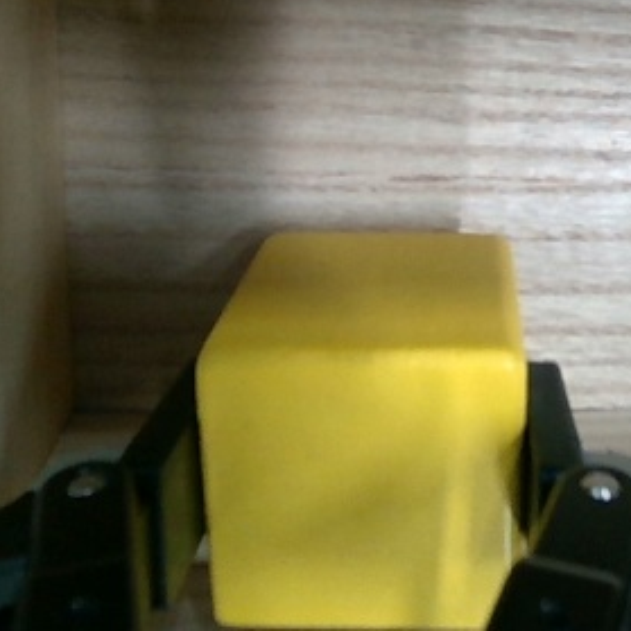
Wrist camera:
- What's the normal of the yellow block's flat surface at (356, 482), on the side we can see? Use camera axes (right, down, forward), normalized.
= [-0.16, 0.39, -0.91]
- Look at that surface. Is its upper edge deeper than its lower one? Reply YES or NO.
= NO
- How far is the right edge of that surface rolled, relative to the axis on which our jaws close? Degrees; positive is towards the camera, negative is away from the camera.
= 2
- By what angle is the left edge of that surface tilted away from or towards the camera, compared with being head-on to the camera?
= Away by 7°
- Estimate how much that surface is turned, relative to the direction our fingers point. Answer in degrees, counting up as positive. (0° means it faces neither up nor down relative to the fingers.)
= -2
